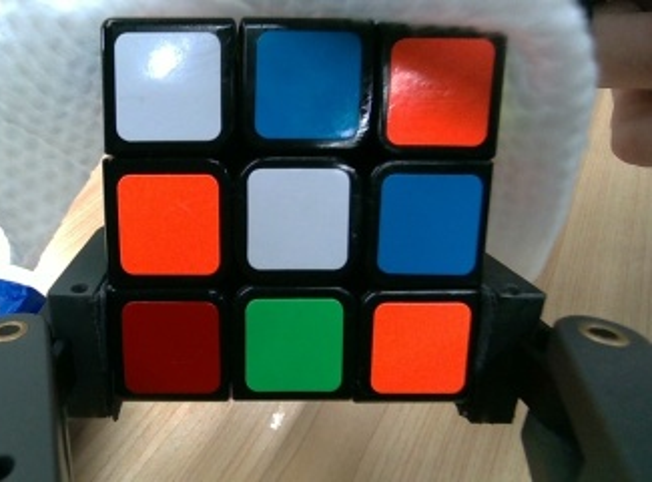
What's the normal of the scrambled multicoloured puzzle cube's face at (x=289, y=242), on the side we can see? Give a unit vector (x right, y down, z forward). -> x=0.17, y=0.20, z=-0.97
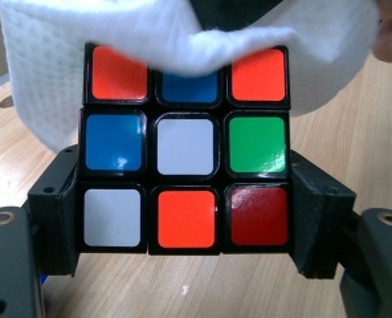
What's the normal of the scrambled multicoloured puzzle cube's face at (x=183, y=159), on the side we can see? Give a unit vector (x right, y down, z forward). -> x=0.17, y=-0.13, z=-0.98
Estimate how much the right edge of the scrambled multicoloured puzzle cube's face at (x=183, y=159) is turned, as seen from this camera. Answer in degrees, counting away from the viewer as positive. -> 7
